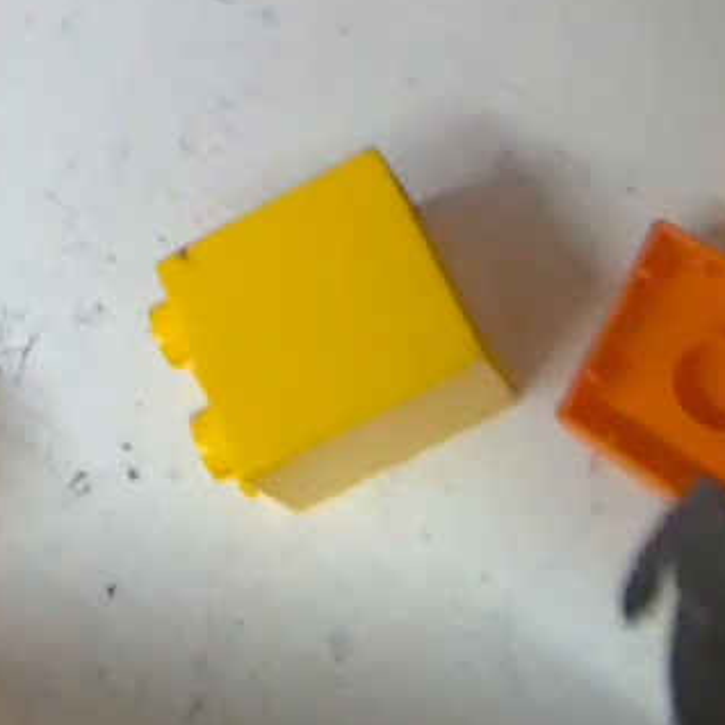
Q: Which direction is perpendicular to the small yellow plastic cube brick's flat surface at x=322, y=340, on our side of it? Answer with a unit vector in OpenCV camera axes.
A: [-0.21, -0.18, -0.96]
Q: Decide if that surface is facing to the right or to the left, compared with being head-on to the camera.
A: Left.
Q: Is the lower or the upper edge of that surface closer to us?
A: Lower.
